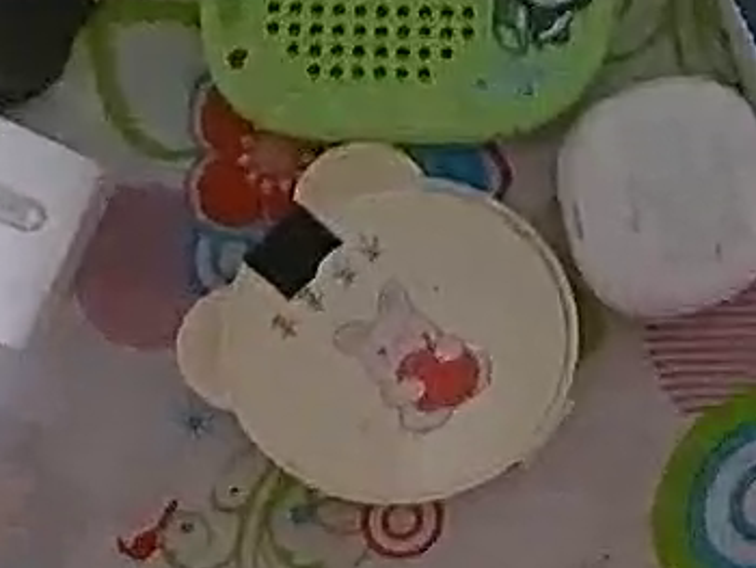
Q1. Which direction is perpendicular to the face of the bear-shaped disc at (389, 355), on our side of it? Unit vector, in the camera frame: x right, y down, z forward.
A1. [0.03, 0.00, -1.00]

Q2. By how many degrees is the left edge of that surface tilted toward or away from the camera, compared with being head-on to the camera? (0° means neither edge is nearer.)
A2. Toward by 2°

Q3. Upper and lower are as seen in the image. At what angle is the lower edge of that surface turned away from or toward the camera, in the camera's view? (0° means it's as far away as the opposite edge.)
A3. Away by 3°

